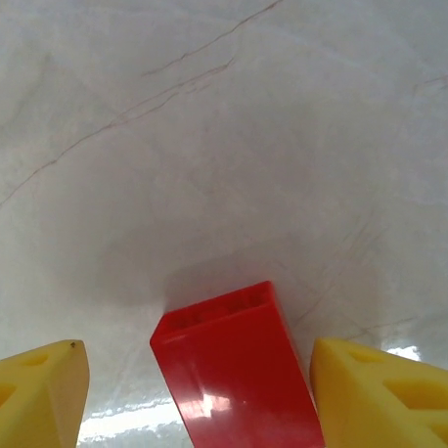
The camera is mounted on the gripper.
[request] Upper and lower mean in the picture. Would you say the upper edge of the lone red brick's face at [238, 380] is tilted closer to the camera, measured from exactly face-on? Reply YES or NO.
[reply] YES
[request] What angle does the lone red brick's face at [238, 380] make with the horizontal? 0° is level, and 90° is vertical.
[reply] 1 deg.
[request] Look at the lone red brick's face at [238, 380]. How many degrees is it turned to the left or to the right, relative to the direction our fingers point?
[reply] To the left by 7 deg.
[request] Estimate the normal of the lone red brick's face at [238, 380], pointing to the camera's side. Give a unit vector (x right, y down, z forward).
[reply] (-0.05, 0.20, -0.98)
